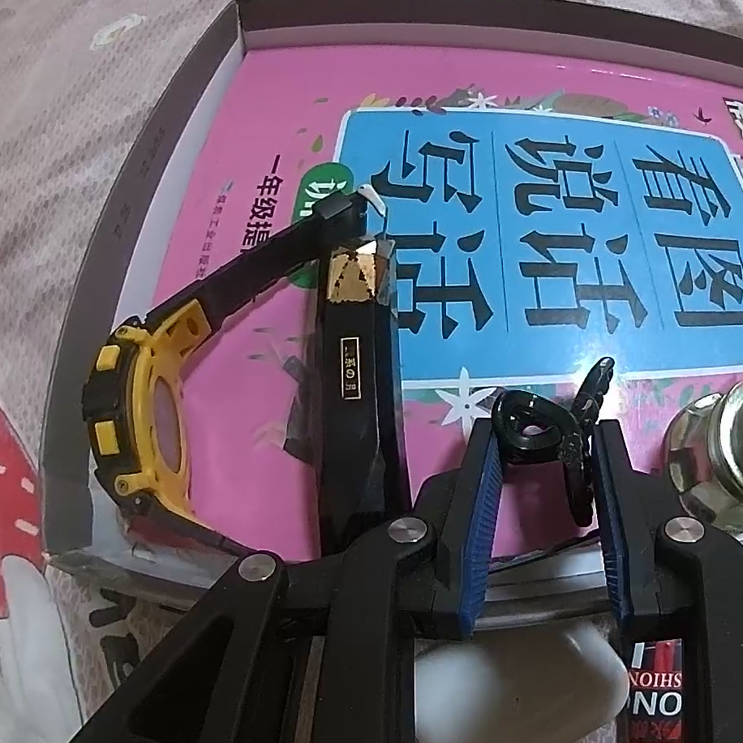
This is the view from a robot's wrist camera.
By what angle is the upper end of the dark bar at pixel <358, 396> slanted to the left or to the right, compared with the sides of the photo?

to the left by 1 degree

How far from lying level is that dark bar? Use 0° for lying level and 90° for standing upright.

2 degrees

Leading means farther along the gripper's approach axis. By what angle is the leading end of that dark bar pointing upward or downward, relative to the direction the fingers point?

upward by 50 degrees

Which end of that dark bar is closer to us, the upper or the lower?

the lower end

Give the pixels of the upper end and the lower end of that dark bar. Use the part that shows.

<361, 236> and <369, 555>

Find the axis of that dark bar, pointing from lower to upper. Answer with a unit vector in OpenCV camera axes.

x=-0.01, y=-0.95, z=0.31

